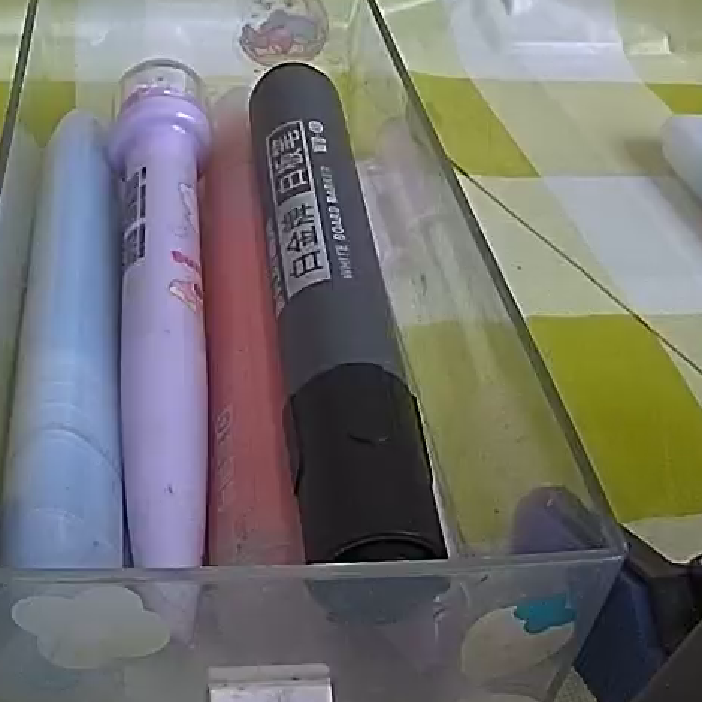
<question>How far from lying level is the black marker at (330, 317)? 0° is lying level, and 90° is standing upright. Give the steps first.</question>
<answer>Ends: upper (285, 63); lower (373, 570)
Axis, lower to upper (right, down, forward): x=-0.12, y=-0.66, z=0.74
Up: x=0.12, y=-0.77, z=-0.62
Result: 2 degrees</answer>
